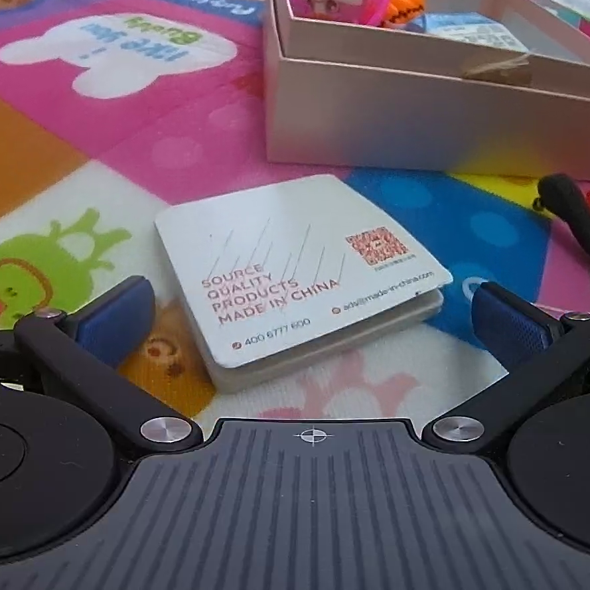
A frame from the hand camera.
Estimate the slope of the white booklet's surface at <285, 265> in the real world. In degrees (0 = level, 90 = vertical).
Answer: 7 degrees
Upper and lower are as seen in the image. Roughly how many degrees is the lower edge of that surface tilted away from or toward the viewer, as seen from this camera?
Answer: 47 degrees toward the viewer
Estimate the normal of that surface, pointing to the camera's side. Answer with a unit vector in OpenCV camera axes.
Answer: [0.00, -0.69, -0.72]
